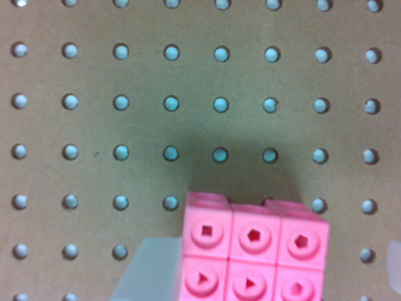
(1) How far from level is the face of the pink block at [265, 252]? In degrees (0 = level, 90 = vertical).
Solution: 3 deg
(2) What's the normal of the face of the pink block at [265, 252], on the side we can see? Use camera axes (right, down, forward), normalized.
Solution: [0.03, 0.00, -1.00]
